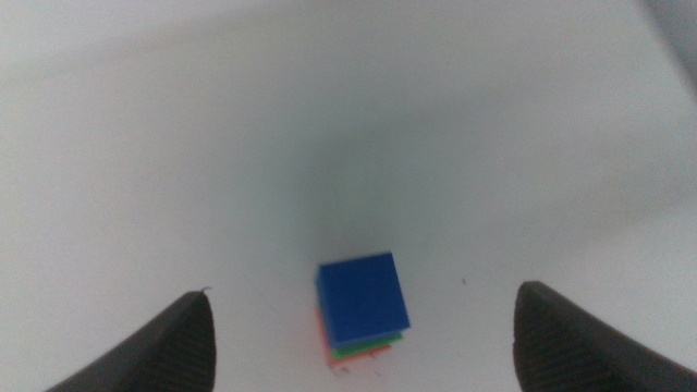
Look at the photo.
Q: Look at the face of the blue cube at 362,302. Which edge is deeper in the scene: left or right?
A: right
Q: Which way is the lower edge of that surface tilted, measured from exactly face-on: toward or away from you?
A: toward
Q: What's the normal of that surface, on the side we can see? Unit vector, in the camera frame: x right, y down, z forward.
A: x=0.12, y=-0.36, z=-0.92
